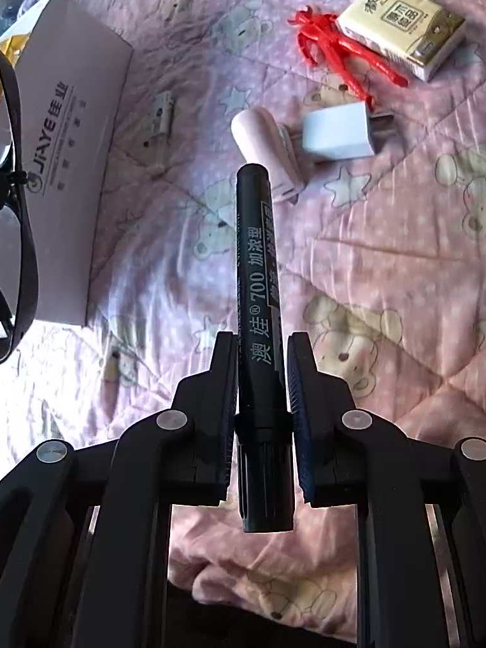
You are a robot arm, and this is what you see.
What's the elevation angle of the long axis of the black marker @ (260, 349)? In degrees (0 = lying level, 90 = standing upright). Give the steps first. Ends: upper (253, 163); lower (268, 532)
Axis, lower to upper (right, down, forward): [-0.02, -0.91, 0.42]
Up: [-0.48, -0.07, -0.88]
Result: 17 degrees.
